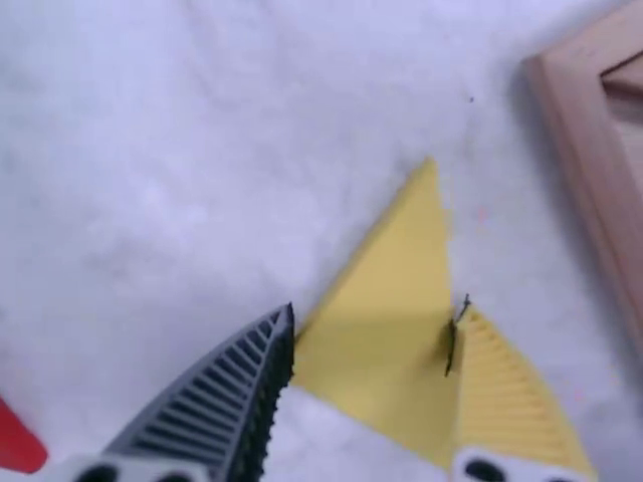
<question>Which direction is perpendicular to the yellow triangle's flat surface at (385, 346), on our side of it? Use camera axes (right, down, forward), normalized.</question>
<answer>x=-0.01, y=0.31, z=-0.95</answer>
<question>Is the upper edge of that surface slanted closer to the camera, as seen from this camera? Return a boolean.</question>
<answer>true</answer>
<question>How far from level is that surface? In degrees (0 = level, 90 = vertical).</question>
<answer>2°</answer>
